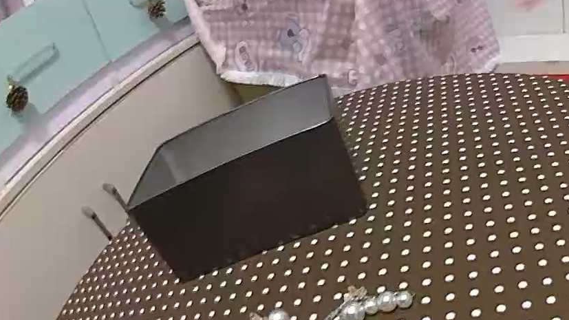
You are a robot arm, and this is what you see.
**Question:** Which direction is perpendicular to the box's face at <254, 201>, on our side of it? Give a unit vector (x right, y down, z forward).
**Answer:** [0.00, 0.46, -0.89]

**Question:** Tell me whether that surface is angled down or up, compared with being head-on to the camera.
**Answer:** down

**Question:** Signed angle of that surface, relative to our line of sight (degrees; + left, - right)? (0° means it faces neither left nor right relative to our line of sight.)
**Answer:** 4

